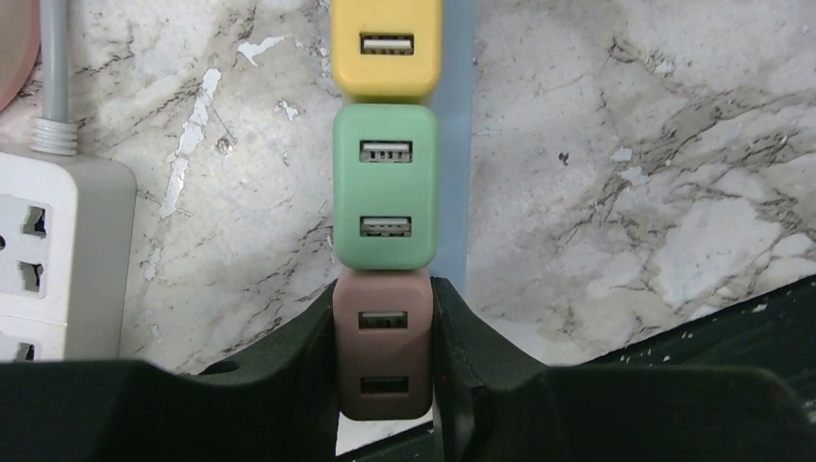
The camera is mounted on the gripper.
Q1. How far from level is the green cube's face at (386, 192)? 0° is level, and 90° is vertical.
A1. 1 degree.

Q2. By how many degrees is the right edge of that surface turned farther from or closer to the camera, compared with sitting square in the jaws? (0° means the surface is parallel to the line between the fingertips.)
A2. Farther by 2 degrees.

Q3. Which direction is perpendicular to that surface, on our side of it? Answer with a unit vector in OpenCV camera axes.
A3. [0.03, 0.18, -0.98]

